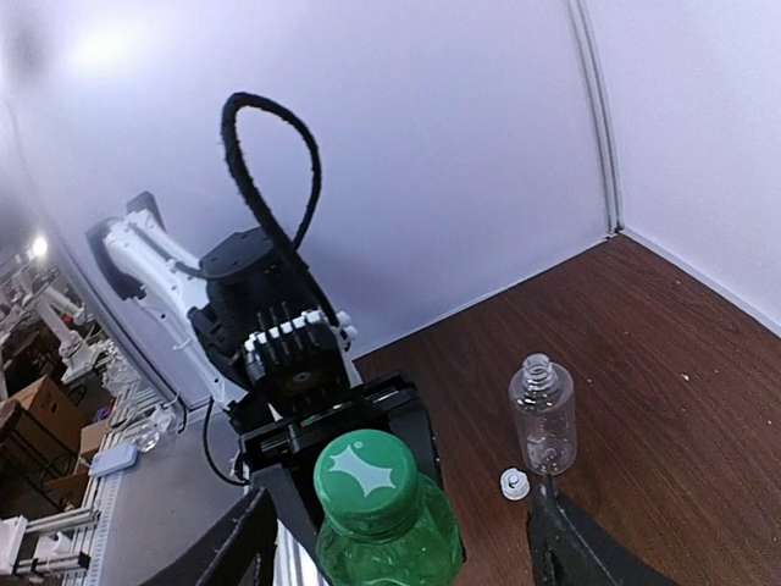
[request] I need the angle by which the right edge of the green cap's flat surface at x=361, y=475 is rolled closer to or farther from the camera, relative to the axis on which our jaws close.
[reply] 8 degrees closer
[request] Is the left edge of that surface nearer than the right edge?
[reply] no
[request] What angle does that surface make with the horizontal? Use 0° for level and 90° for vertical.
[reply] 17 degrees
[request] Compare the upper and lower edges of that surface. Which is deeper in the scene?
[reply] upper
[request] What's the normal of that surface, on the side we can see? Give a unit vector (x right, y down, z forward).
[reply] (-0.17, -0.67, -0.73)
